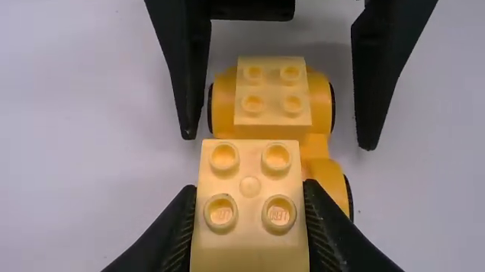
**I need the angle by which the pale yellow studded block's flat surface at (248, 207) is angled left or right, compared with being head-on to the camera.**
3 degrees left

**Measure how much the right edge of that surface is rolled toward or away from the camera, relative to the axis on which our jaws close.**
3 degrees toward

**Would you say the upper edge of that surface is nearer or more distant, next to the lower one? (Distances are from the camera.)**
more distant

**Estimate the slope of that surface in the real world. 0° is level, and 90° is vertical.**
3 degrees

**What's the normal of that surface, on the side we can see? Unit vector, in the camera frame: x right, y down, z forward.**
(-0.07, -0.50, -0.86)

